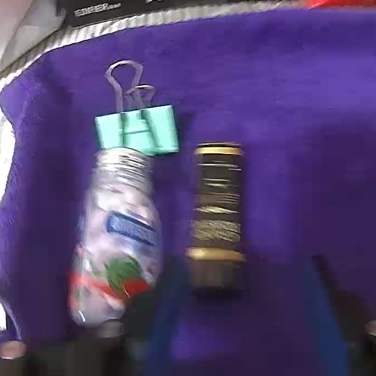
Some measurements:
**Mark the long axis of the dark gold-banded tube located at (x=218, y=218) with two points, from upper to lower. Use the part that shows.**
(x=223, y=142) and (x=215, y=293)

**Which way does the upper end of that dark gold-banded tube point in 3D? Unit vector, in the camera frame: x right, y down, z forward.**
x=0.10, y=-0.88, z=0.46

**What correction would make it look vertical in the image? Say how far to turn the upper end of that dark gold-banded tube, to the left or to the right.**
turn it 3° to the left

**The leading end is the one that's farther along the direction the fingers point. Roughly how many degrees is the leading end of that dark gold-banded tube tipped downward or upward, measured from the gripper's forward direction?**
45° upward

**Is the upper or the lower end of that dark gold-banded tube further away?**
the upper end

